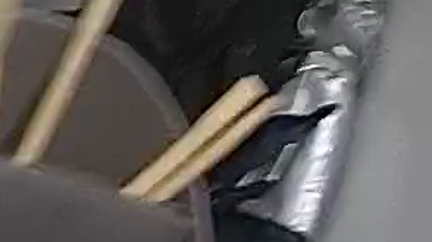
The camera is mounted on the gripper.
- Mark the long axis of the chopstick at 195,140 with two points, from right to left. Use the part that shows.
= 261,79 and 127,199
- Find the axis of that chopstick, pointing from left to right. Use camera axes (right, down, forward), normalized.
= (0.77, -0.63, 0.11)
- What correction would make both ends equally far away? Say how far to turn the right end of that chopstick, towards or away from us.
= turn it towards us by 5°
